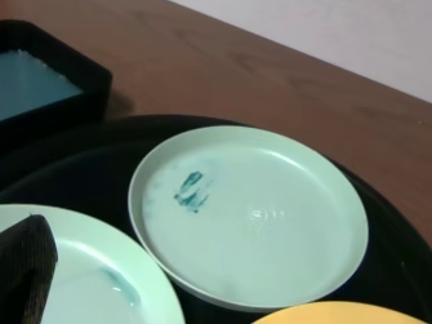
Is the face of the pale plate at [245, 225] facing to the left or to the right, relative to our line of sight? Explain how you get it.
Normal (right, down, forward): (0.13, -0.75, -0.65)
Result: right
